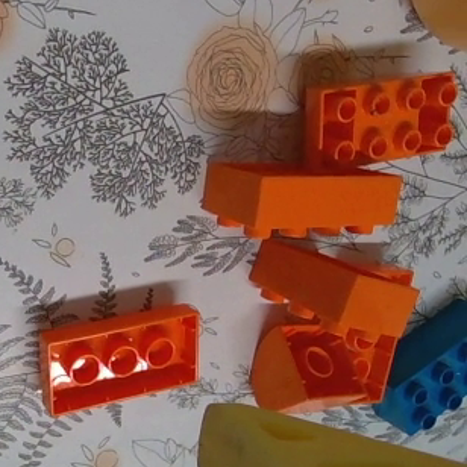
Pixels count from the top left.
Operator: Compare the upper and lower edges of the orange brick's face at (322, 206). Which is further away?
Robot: lower
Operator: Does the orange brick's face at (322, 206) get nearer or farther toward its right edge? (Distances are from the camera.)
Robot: farther
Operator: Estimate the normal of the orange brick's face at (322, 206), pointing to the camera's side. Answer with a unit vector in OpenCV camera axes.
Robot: [0.60, 0.29, -0.75]
